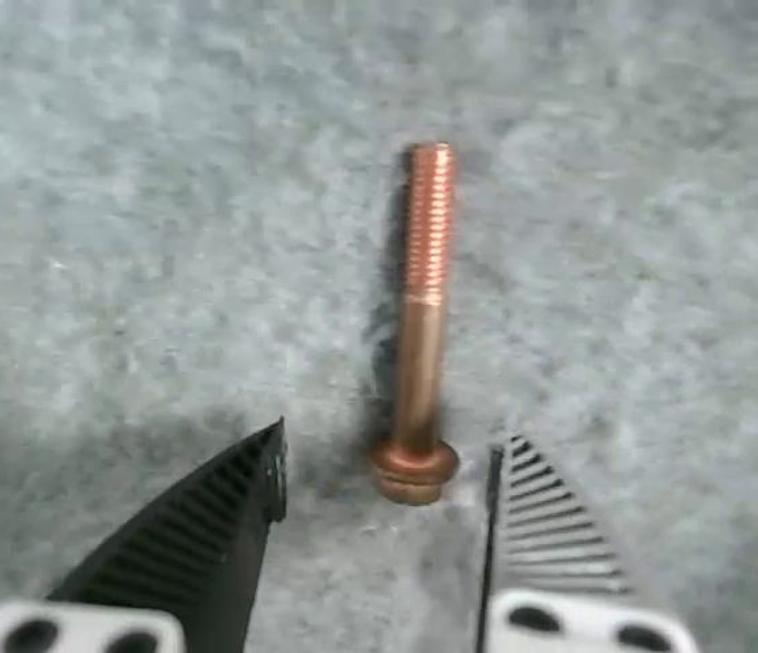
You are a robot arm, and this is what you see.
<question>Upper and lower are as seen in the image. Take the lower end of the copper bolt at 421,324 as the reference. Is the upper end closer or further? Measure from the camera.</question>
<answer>Closer.</answer>
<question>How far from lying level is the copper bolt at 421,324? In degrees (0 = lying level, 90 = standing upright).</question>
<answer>2°.</answer>
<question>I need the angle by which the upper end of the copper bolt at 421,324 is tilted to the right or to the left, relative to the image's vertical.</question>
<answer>4° to the right.</answer>
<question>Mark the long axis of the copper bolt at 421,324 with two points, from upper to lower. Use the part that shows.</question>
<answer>433,143 and 409,504</answer>
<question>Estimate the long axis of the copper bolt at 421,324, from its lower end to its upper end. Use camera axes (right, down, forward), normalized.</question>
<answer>[0.04, -0.94, -0.34]</answer>
